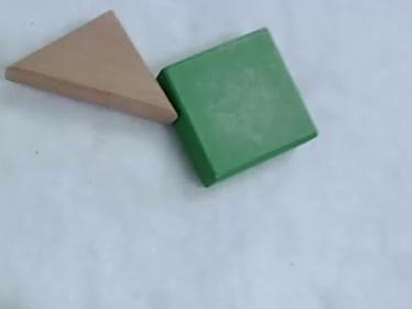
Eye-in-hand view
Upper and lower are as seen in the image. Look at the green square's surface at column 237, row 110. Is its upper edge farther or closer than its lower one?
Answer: Farther
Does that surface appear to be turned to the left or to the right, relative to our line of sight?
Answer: Right
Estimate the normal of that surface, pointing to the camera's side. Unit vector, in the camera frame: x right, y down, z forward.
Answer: (0.34, -0.29, -0.89)
